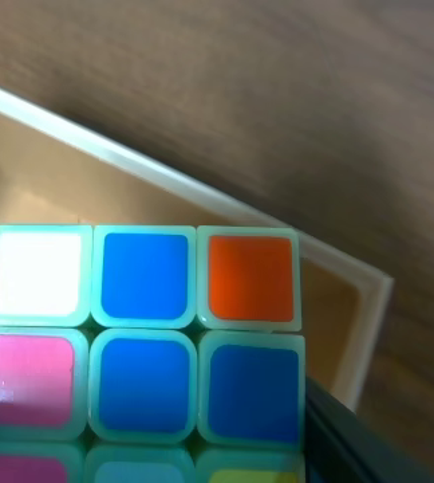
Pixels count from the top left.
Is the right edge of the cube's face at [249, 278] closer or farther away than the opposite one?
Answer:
Farther away
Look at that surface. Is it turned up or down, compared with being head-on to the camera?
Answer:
Up
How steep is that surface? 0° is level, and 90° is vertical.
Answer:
5 degrees
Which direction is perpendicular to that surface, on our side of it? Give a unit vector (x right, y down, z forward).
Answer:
(0.17, -0.22, -0.96)
